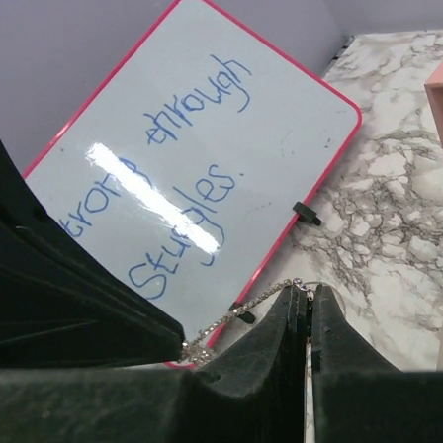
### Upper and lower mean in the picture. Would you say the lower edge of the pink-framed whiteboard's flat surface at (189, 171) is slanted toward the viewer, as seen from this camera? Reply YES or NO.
YES

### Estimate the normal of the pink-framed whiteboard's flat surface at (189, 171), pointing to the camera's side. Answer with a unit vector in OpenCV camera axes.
x=-0.03, y=-0.16, z=-0.99

